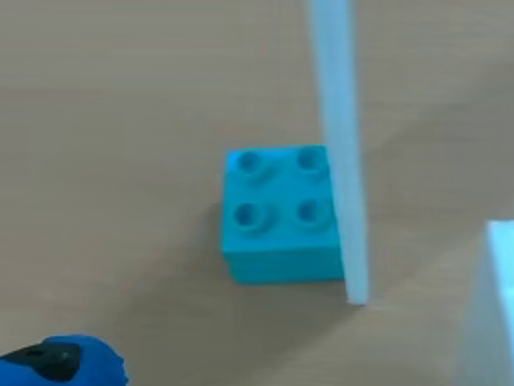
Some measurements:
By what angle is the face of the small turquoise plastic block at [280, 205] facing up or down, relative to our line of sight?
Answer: 30° up
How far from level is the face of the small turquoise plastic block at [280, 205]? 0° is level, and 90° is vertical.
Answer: 2°
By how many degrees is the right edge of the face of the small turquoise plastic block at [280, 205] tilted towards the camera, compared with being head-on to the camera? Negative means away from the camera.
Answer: 7
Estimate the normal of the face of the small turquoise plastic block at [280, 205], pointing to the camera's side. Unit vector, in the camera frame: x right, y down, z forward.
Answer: x=-0.14, y=-0.52, z=-0.84
